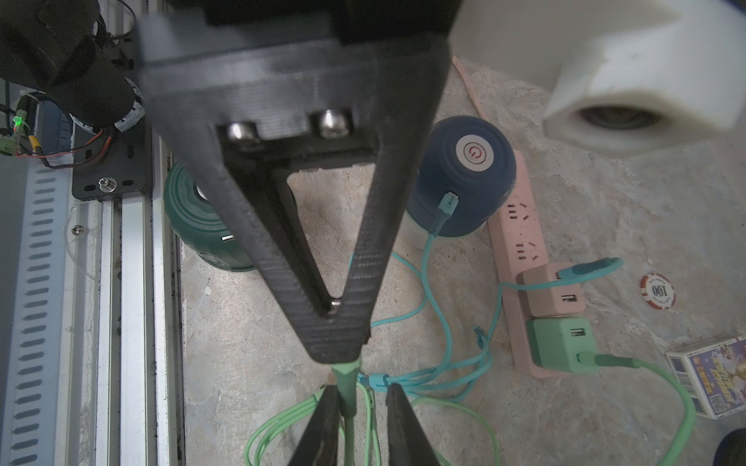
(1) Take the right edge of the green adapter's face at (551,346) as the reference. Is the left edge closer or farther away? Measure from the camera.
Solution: farther away
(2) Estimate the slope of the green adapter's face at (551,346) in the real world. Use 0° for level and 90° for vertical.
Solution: 90°
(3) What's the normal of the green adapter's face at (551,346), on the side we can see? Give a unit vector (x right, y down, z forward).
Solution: [-0.99, 0.04, -0.16]
